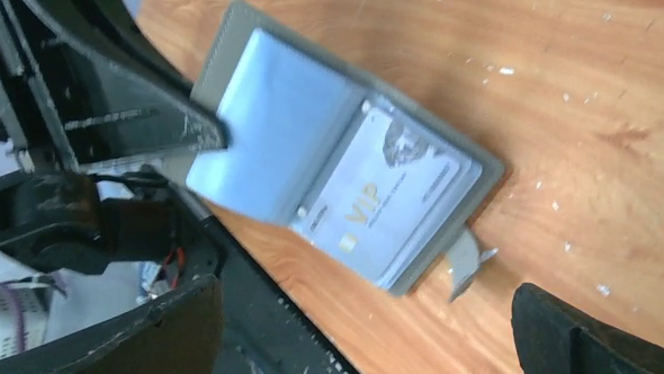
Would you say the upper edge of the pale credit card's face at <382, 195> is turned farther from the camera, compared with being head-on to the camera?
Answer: No.
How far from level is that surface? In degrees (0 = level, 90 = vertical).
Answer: 40 degrees.
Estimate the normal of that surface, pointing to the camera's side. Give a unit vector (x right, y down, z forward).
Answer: [-0.28, 0.37, -0.89]
